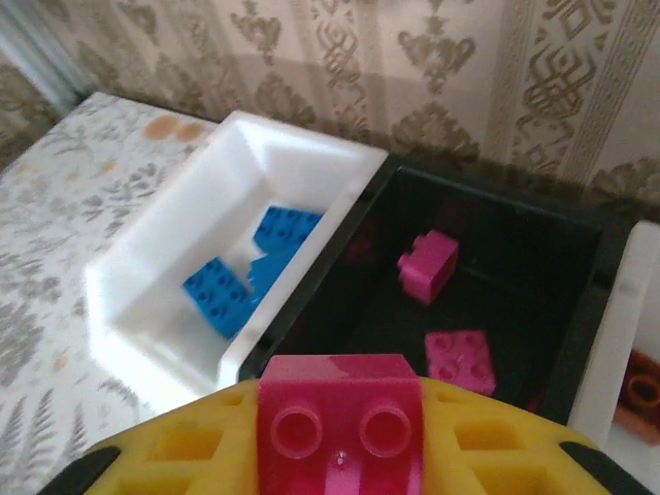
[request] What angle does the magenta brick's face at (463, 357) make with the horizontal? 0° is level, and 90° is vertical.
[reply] 5 degrees
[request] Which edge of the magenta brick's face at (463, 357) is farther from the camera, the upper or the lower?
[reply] upper
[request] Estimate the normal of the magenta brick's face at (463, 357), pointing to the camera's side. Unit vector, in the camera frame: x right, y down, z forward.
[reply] x=-0.17, y=-0.48, z=-0.86
